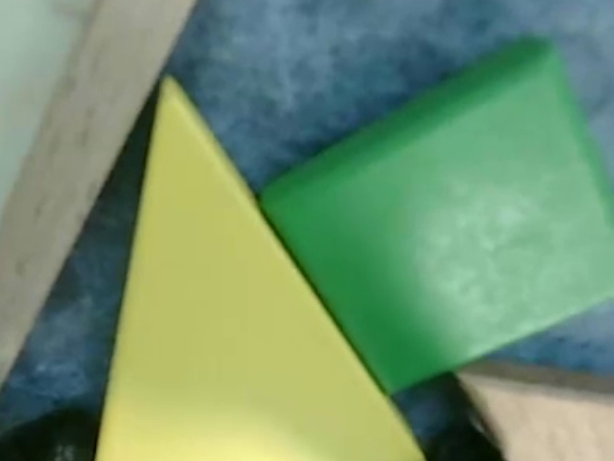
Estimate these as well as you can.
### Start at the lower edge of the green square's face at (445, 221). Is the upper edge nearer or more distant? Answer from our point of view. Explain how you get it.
Normal (right, down, forward): (0.16, 0.38, -0.91)
Result: Nearer.

